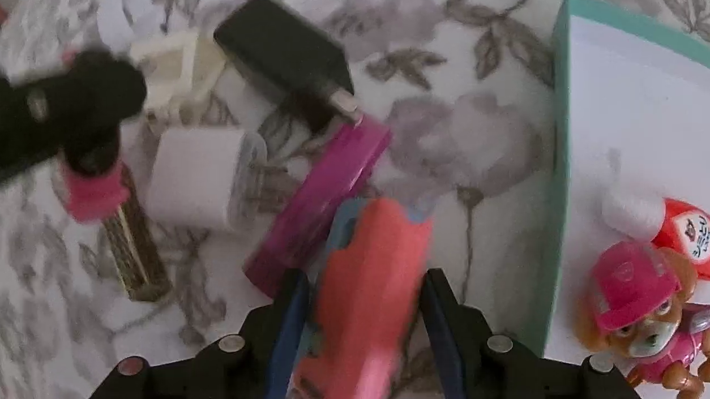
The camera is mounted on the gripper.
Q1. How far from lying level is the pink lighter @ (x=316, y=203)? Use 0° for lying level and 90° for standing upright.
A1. 1 degree

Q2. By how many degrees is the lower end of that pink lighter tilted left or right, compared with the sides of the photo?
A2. 35 degrees left

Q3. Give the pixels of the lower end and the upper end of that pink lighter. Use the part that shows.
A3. (x=257, y=288) and (x=376, y=119)

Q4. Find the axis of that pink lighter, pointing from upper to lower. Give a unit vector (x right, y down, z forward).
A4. (-0.57, 0.82, -0.10)

